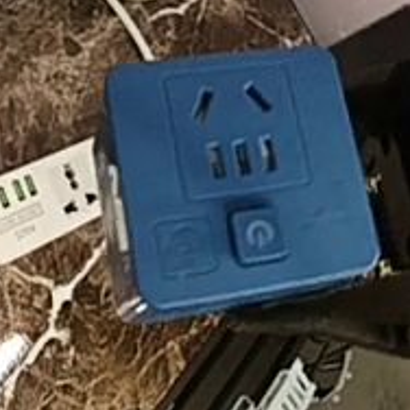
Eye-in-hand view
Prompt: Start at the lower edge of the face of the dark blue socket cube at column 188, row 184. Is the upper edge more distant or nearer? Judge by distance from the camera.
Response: More distant.

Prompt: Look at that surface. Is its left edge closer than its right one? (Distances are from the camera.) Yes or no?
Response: Yes.

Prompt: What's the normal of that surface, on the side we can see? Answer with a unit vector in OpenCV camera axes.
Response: [0.18, -0.20, -0.96]

